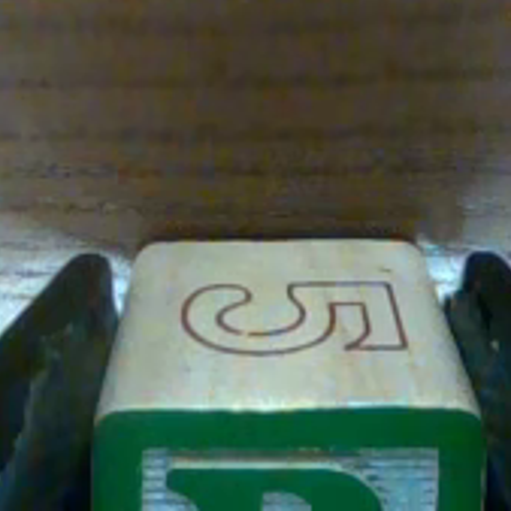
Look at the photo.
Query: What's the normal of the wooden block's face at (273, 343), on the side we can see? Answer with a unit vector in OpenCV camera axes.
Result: [-0.03, -0.89, -0.45]
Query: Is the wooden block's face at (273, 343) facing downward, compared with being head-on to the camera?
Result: No.
